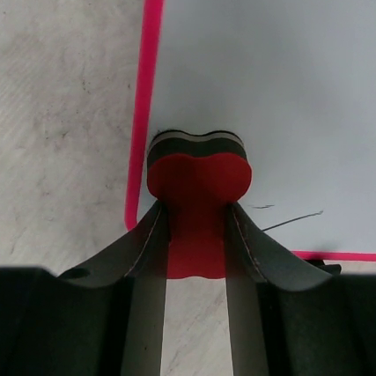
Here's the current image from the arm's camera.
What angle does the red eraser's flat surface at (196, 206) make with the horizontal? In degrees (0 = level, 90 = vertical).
28°
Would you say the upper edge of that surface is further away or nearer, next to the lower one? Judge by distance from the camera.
nearer
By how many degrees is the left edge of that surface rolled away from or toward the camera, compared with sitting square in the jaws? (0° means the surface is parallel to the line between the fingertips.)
toward the camera by 4°
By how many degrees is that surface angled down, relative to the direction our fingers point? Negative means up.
-23
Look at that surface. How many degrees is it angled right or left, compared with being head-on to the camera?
right by 4°
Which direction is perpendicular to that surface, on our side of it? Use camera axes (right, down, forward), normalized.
(0.04, 0.51, -0.86)
